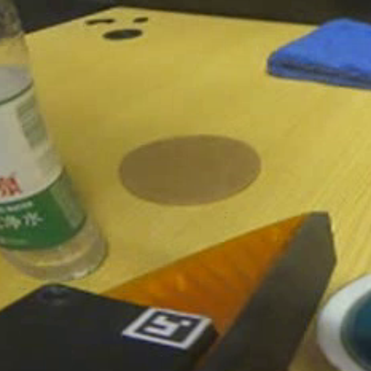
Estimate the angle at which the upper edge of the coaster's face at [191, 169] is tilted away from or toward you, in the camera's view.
56° away
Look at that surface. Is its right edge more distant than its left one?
no
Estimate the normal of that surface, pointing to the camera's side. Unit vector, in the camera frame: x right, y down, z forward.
(-0.15, -0.81, -0.57)
